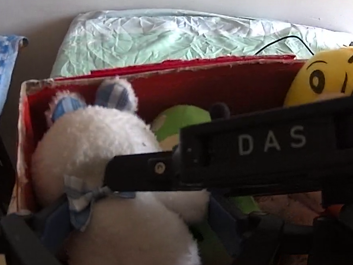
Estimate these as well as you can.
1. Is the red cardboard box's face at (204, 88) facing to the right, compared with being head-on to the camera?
yes
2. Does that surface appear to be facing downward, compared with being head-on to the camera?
yes
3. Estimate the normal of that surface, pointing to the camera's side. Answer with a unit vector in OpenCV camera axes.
(0.35, 0.60, -0.72)
